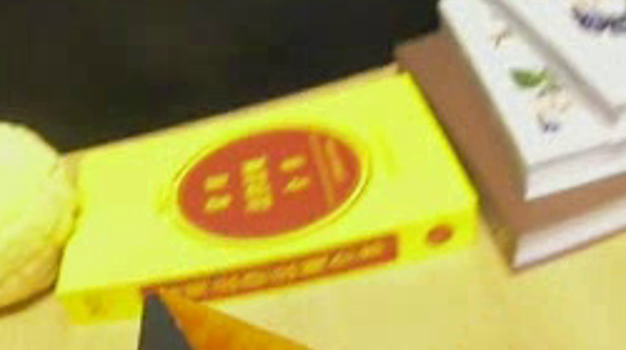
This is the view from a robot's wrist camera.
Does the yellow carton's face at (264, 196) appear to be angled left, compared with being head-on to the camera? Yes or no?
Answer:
yes
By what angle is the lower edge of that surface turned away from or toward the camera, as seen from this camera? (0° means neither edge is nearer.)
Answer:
toward by 47 deg
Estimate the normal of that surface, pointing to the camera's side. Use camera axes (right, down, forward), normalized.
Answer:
x=-0.15, y=-0.74, z=-0.66
